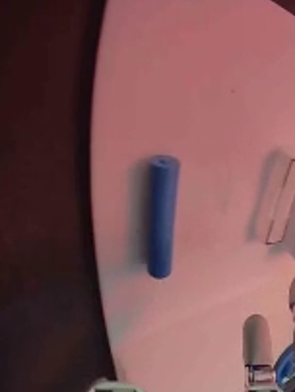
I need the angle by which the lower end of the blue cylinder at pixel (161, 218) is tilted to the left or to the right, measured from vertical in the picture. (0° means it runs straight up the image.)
to the left by 4°
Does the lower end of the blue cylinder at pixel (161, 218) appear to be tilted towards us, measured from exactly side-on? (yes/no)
no
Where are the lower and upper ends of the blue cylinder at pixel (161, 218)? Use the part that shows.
(159, 278) and (166, 156)
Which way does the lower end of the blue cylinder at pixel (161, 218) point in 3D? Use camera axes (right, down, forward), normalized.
(-0.03, 0.92, 0.38)
